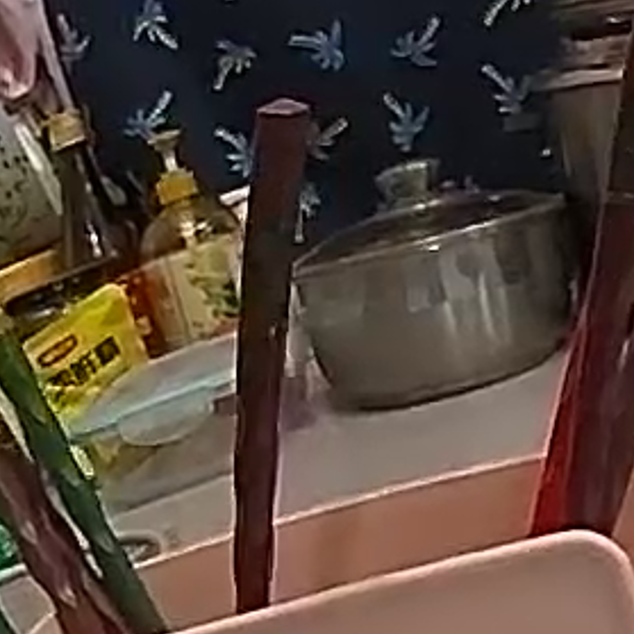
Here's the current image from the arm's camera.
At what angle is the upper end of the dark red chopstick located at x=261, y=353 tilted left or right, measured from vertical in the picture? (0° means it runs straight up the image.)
right by 3 deg
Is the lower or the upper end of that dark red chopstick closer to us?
upper
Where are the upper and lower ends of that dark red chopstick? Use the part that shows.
x=283, y=100 and x=254, y=610
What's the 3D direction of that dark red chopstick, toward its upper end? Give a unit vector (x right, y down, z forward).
(0.03, -0.94, -0.34)
